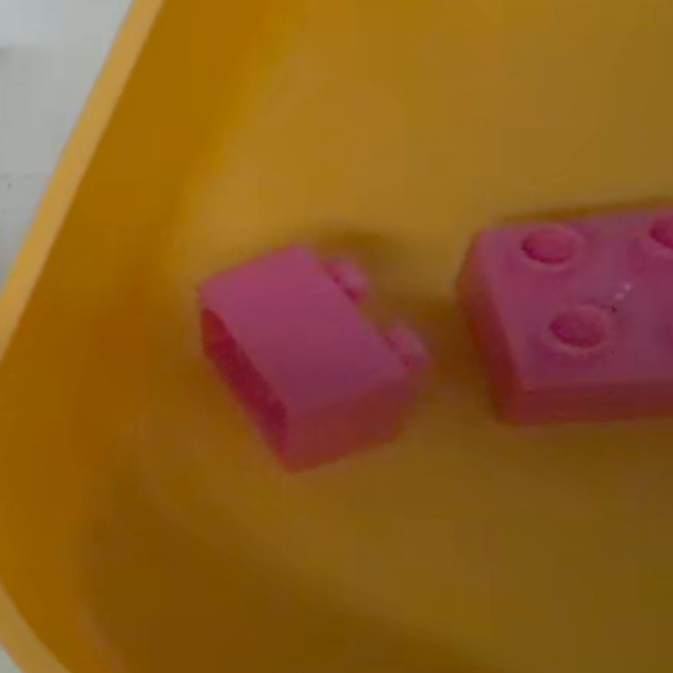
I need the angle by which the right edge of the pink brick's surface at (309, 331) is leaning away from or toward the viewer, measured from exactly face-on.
0 deg.
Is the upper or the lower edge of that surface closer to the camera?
Lower.
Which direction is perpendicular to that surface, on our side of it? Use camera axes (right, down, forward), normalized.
x=0.01, y=-0.39, z=-0.92
